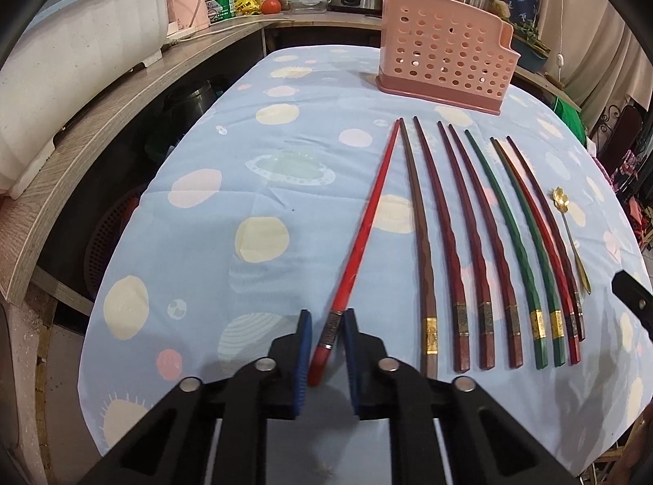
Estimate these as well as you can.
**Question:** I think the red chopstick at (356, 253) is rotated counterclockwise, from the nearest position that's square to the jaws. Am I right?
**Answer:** no

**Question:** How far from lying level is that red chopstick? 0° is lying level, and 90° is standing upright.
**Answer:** 0°

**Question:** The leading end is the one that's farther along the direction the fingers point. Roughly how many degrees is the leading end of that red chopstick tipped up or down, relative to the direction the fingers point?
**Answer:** 45° up

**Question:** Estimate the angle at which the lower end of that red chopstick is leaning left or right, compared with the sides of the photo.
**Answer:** 18° left

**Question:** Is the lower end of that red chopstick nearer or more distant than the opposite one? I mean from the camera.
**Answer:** nearer

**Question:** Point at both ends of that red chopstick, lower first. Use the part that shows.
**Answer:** (309, 385) and (397, 120)

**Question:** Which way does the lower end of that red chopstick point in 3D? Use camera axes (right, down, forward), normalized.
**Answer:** x=-0.33, y=0.80, z=-0.49

